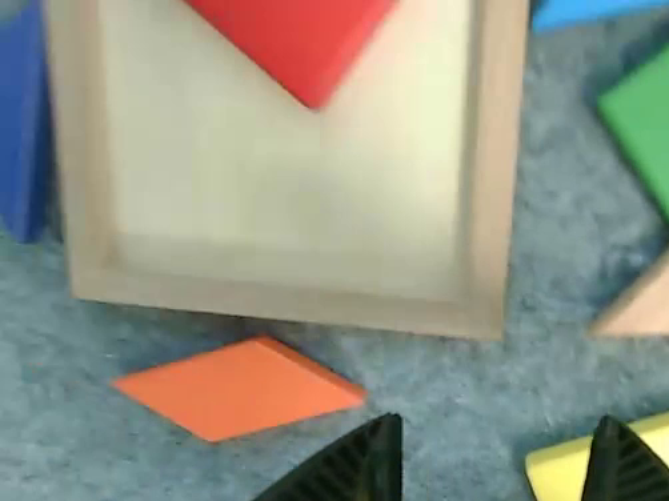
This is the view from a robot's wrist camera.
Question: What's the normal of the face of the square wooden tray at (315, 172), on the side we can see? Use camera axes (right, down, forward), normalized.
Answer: (-0.34, 0.14, -0.93)

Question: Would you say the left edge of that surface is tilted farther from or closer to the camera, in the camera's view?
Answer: farther

